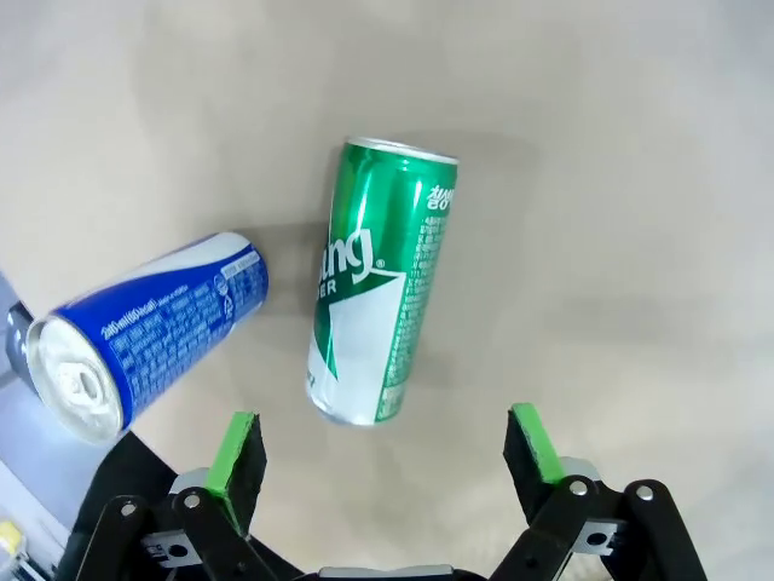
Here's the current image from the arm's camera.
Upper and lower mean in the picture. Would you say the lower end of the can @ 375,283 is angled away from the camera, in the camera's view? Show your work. Ends: lower 347,423; upper 404,144
Axis, upper to lower (right, down, forward): x=-0.20, y=0.93, z=0.32
Result: Yes
